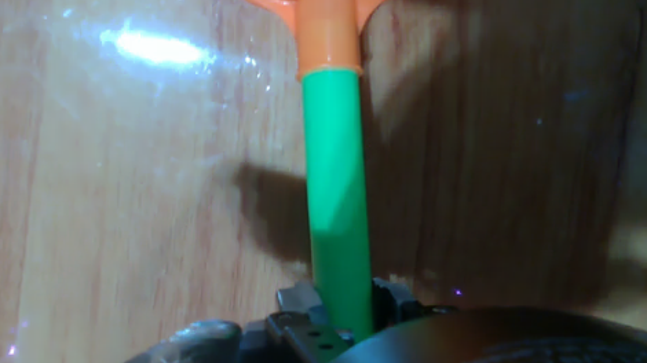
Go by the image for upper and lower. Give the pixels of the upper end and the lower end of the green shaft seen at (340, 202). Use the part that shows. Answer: (331, 68) and (350, 340)
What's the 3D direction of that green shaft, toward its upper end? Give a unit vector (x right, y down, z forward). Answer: (-0.06, -0.99, 0.12)
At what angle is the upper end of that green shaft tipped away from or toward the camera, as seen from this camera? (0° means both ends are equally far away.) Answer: 5 degrees away
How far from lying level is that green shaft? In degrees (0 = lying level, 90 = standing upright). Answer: 22 degrees
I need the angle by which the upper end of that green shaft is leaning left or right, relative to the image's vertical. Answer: 4 degrees left
